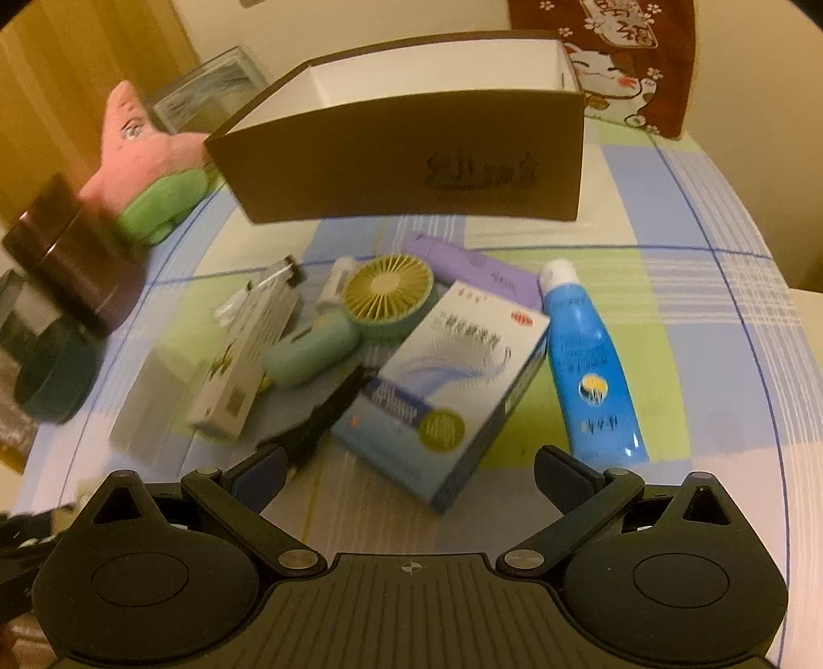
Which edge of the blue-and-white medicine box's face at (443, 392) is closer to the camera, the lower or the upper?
Lower.
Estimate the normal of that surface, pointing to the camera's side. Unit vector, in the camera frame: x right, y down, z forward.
x=-0.19, y=-0.59, z=-0.78
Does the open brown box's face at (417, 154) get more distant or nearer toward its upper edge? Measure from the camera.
Nearer.
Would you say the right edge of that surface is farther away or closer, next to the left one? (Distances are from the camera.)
Closer.
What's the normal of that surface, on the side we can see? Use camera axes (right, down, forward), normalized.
x=-0.24, y=0.84, z=-0.49
